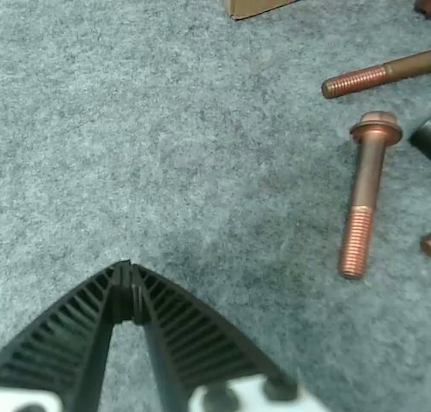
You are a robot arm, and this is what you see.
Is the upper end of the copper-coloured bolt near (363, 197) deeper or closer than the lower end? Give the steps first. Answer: Ends: upper (379, 112); lower (349, 278)
Axis, lower to upper (right, down, forward): [0.26, -0.92, 0.31]
Result: Deeper.
